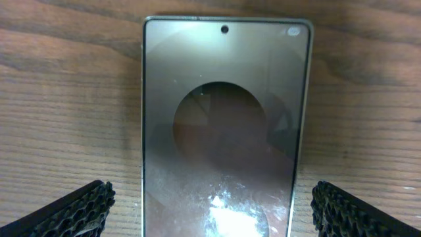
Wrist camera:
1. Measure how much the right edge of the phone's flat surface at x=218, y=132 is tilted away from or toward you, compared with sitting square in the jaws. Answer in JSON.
{"direction": "toward", "degrees": 1}
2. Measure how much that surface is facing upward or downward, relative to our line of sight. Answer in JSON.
{"direction": "down", "degrees": 13}
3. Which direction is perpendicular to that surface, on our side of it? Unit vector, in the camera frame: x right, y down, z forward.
(-0.03, 0.16, -0.99)
